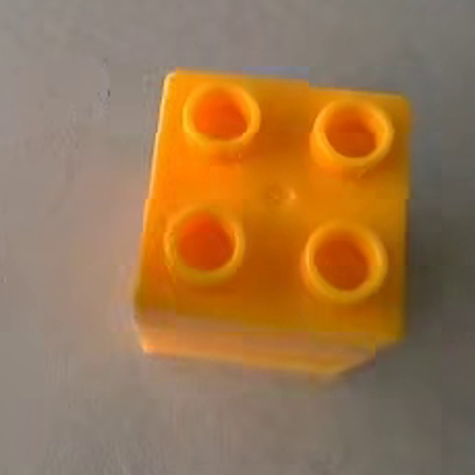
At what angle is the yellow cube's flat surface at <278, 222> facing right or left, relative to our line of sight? right by 5 deg
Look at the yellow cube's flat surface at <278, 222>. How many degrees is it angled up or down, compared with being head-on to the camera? up by 19 deg
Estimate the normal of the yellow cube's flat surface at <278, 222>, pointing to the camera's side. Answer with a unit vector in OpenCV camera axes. [0.04, -0.31, -0.95]
